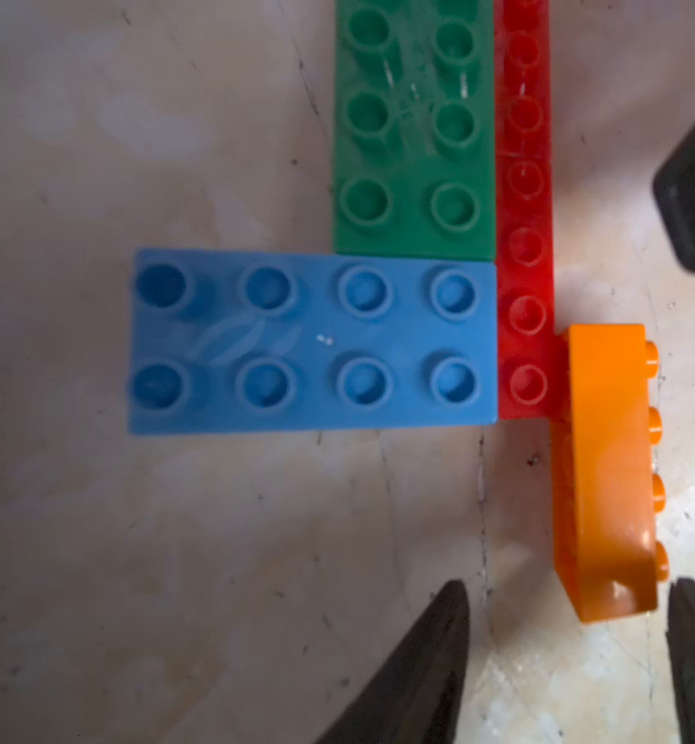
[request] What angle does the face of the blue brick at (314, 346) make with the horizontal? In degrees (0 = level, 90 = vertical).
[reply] 4°.
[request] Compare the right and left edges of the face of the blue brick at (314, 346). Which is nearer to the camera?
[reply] Right.
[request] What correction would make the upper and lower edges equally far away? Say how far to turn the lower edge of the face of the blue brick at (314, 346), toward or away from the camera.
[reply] Turn it 4° away from the camera.
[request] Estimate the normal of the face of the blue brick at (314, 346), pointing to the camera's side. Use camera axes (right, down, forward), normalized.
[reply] x=-0.21, y=-0.01, z=-0.98
